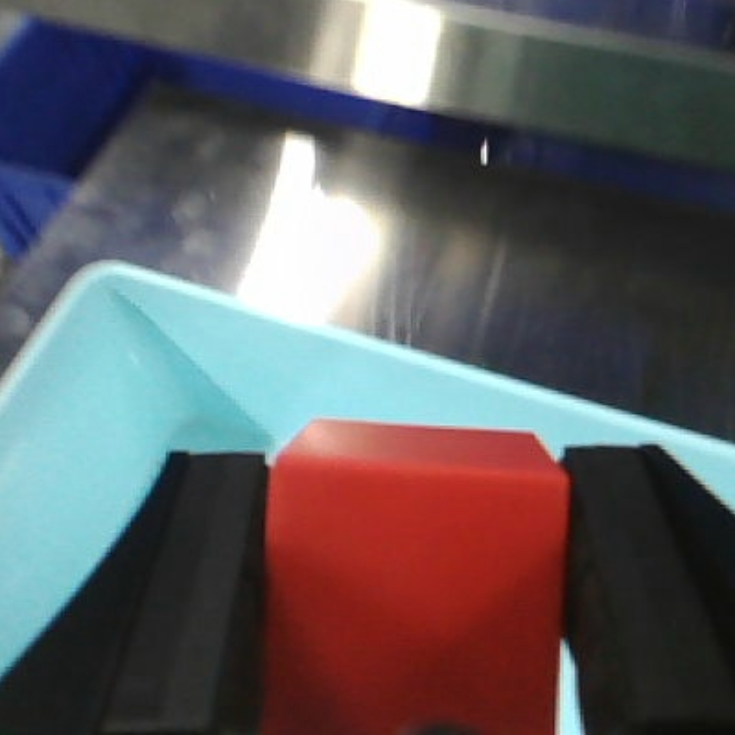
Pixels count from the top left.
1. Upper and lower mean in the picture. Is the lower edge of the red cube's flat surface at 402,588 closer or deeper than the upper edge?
Deeper
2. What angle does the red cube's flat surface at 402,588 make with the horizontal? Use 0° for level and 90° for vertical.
41 degrees
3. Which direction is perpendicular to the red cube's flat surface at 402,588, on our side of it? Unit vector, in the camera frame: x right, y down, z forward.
(-0.02, 0.13, -0.99)
